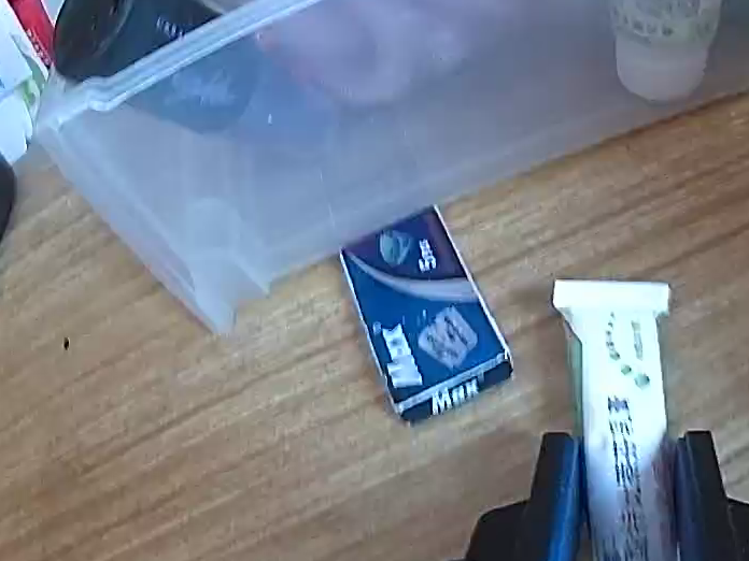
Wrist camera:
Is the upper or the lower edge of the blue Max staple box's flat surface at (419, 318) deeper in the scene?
Upper.

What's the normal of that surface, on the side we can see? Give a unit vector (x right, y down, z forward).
[-0.33, -0.55, -0.77]

